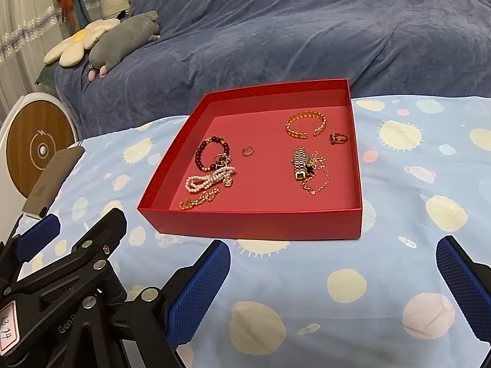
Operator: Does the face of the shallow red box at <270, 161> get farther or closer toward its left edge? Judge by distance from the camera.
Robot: farther
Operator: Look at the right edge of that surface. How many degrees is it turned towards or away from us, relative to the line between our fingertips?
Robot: towards by 3°
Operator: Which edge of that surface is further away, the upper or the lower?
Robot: upper
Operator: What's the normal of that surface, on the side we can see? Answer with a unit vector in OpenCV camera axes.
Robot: [-0.29, -0.64, -0.71]
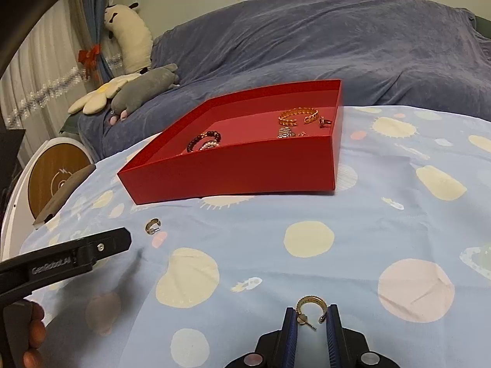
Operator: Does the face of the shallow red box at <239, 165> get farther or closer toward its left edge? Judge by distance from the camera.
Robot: farther
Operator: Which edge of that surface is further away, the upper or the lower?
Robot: lower
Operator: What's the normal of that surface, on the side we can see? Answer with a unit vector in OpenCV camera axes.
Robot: [-0.33, 0.59, -0.74]
